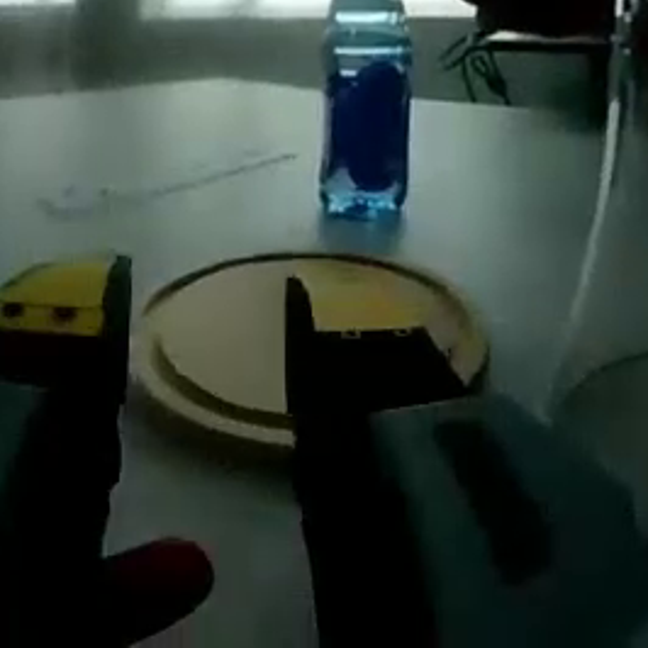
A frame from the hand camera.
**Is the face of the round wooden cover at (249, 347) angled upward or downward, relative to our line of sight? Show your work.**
Normal (right, down, forward): [0.06, -0.83, -0.56]
Result: up

